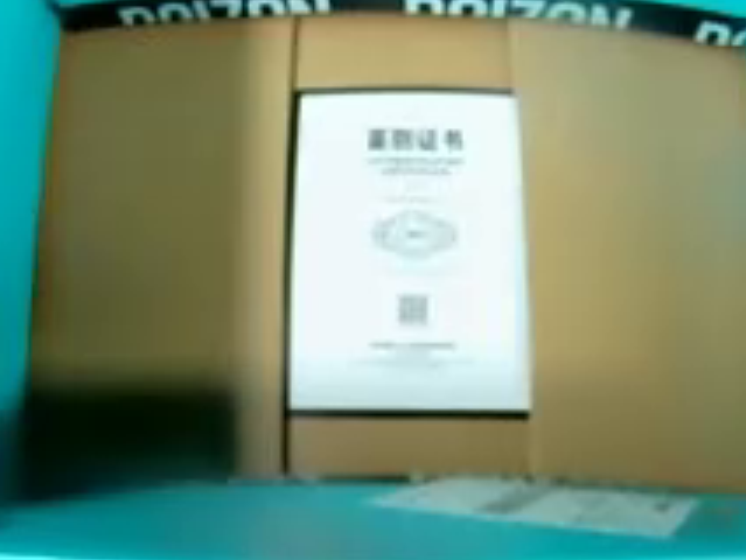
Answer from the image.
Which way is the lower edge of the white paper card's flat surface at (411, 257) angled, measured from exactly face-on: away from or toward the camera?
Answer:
toward
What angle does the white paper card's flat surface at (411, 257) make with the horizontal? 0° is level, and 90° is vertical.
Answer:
1°
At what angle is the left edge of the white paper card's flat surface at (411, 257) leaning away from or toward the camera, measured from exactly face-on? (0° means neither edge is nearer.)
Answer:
away by 1°
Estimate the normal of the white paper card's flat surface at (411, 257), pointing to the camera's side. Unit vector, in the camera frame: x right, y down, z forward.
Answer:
x=-0.06, y=-0.22, z=-0.97
